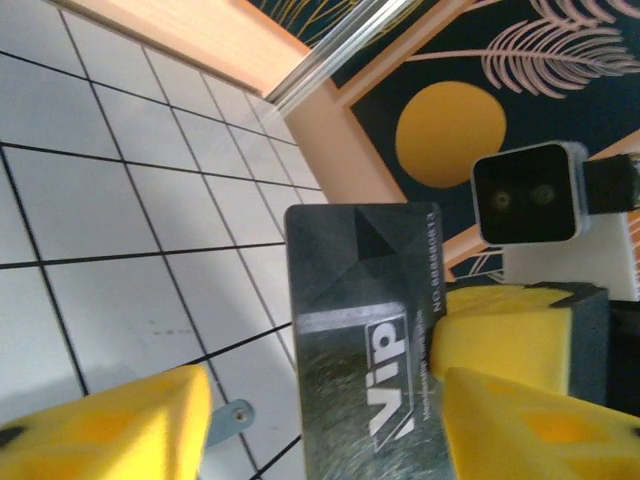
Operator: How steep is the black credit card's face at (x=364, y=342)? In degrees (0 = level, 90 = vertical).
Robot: 41°.
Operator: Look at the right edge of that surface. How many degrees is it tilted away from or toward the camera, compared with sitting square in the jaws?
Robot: 30° away from the camera.
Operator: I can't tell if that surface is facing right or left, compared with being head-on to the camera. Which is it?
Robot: Right.
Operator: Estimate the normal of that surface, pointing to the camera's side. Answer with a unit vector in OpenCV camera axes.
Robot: x=0.49, y=-0.02, z=-0.87
